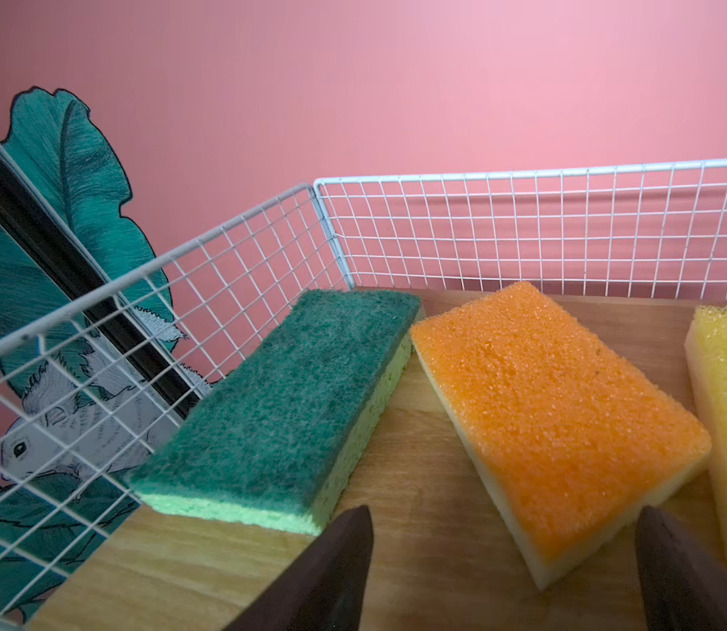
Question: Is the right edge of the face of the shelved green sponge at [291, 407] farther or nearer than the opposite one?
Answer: nearer

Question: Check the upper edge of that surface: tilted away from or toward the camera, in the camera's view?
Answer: away from the camera

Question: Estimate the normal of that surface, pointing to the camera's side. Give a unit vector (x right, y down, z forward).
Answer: (-0.30, -0.80, -0.52)

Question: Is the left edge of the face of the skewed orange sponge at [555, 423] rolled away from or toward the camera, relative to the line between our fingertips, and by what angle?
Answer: 5° away from the camera

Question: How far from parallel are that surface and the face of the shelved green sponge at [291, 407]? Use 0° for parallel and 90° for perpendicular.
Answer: 1°

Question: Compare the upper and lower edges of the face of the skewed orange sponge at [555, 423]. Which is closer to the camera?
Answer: the lower edge

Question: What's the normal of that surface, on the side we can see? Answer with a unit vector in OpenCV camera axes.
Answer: (-0.30, -0.80, -0.52)

